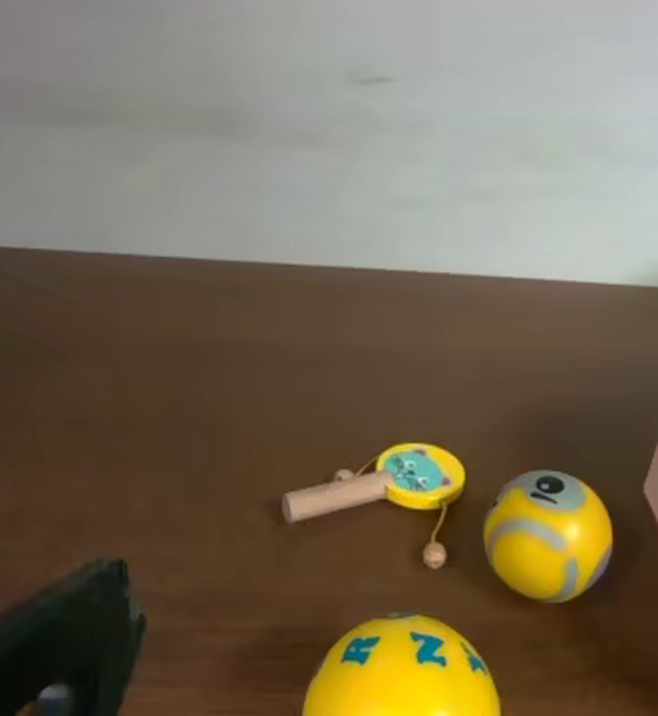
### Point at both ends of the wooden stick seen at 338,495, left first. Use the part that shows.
283,508 and 392,482

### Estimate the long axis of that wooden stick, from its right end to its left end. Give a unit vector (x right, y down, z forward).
(-0.93, 0.12, -0.36)

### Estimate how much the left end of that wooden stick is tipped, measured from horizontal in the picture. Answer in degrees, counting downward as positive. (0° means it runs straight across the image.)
14

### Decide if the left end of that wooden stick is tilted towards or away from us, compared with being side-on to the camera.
towards

